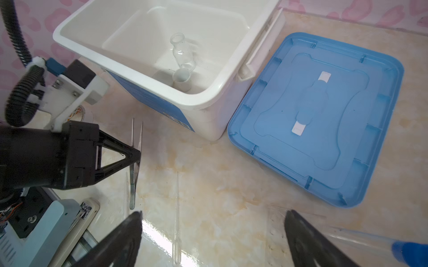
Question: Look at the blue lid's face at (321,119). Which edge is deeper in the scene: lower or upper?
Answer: the upper edge

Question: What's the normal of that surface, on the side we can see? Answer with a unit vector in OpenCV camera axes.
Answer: x=-0.14, y=-0.41, z=-0.90

